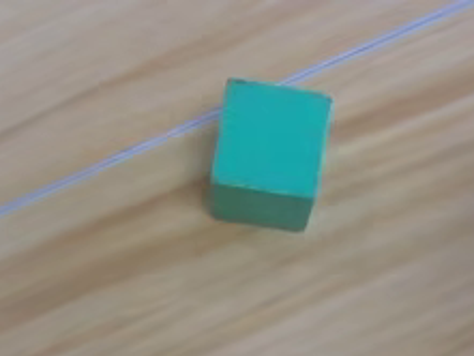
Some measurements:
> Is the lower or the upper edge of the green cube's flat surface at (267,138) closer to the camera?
Lower.
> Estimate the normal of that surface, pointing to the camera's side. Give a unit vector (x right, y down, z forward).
(-0.01, -0.33, -0.94)
